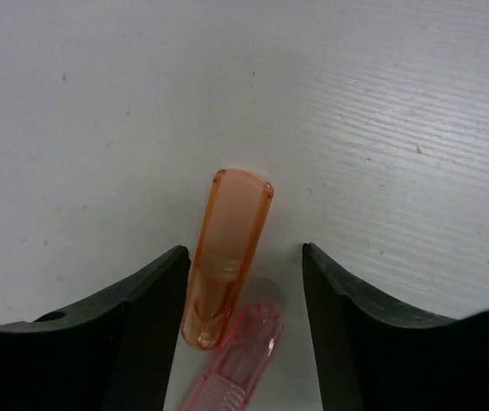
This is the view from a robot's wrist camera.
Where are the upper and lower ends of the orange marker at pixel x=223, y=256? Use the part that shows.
x=245, y=171 and x=199, y=349
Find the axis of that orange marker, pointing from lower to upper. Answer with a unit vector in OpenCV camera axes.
(0.25, -0.96, -0.14)
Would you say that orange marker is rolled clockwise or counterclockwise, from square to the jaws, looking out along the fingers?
CW
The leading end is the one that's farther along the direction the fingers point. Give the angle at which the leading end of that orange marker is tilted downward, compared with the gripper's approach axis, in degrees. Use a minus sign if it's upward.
-48
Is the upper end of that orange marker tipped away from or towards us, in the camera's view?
towards
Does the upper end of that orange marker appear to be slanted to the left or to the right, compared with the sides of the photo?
right
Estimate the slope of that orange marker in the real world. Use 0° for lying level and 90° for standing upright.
3°
